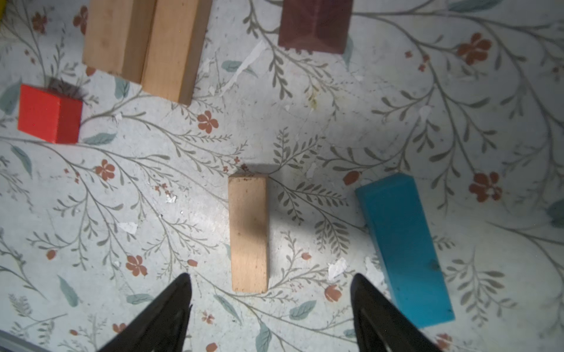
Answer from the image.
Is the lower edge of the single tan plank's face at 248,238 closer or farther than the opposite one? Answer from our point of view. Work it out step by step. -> Normal (right, down, forward): (-0.05, 0.18, -0.98)
Result: Farther.
